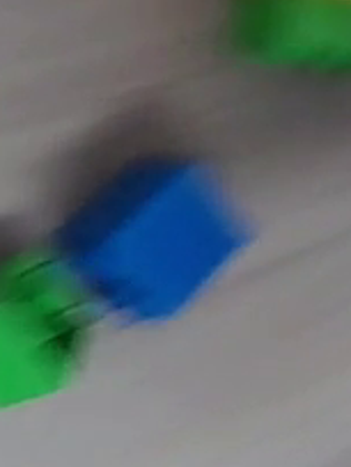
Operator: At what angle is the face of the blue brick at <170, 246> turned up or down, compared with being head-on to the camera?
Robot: 6° down
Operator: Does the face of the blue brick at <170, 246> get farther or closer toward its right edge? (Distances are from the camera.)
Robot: farther
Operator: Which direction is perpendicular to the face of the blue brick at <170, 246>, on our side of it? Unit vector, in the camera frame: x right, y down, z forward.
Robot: [0.59, 0.07, -0.80]
